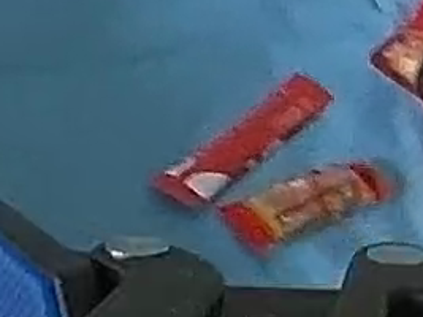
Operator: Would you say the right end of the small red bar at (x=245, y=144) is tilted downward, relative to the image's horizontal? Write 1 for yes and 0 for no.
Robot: 0
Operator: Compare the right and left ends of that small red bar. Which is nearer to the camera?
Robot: the left end
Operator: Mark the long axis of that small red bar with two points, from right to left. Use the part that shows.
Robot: (x=324, y=82) and (x=164, y=204)
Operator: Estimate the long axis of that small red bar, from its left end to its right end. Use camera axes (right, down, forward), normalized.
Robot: [0.66, -0.46, 0.60]
